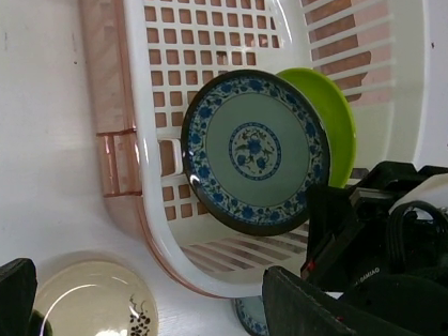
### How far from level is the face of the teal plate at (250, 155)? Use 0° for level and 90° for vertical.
22°

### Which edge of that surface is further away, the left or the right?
right

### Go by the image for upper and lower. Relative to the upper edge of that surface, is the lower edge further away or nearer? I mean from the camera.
nearer

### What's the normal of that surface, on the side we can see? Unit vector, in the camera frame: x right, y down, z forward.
[0.25, -0.15, -0.96]

